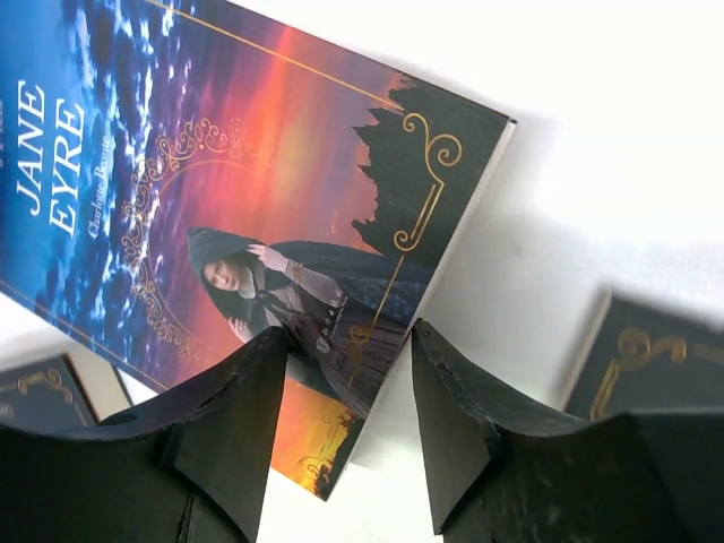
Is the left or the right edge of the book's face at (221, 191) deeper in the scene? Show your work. Normal (right, down, forward): x=-0.33, y=0.23, z=-0.91
Result: The left edge.
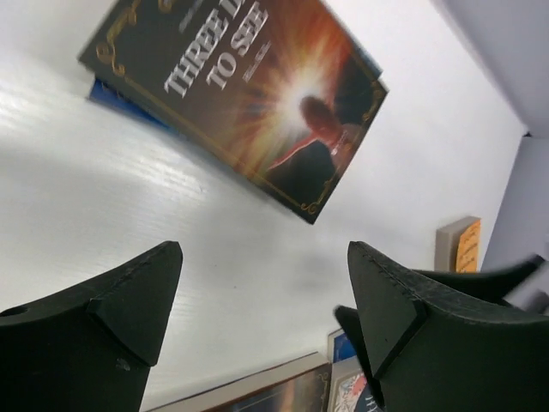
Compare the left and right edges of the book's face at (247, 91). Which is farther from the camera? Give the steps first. Normal (right, down, forward): x=0.53, y=0.22, z=-0.82
Result: The right edge.
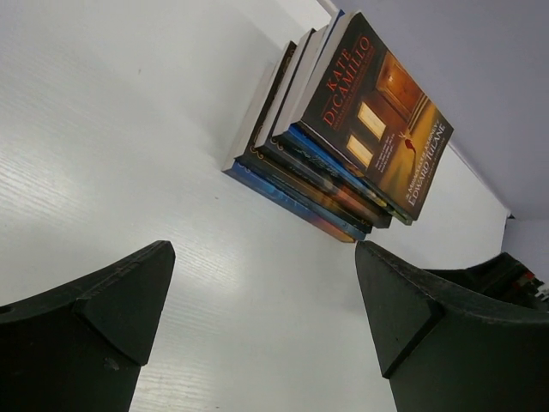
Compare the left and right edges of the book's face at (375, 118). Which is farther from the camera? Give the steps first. Normal (right, down, forward): x=0.54, y=0.07, z=-0.84
Result: The right edge.
